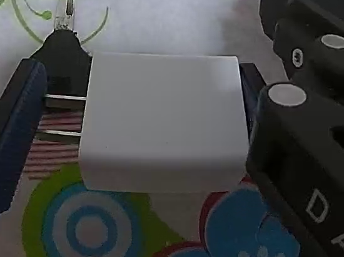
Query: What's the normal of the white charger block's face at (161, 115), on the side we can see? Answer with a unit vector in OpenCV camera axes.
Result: x=0.08, y=-0.40, z=-0.91
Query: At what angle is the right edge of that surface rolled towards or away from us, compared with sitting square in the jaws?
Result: 1° towards.
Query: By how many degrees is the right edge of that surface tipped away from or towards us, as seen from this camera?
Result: 4° away.
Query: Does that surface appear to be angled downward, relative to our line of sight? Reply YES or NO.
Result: NO
